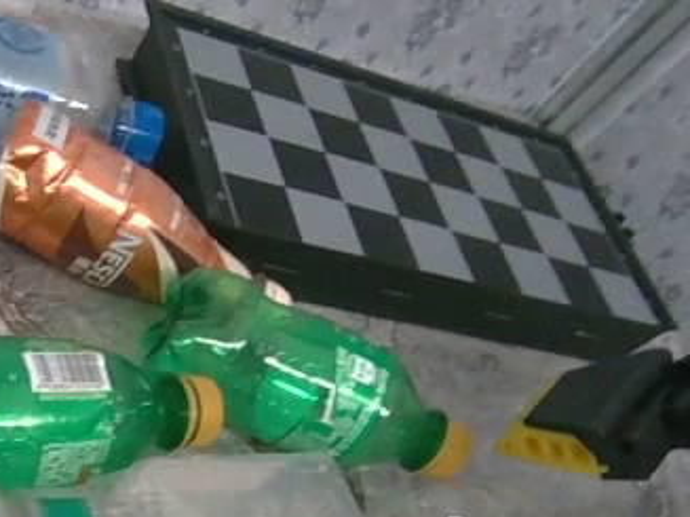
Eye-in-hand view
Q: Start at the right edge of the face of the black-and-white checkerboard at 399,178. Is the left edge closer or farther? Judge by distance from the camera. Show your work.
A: Normal (right, down, forward): [0.59, -0.64, -0.49]
Result: Closer.
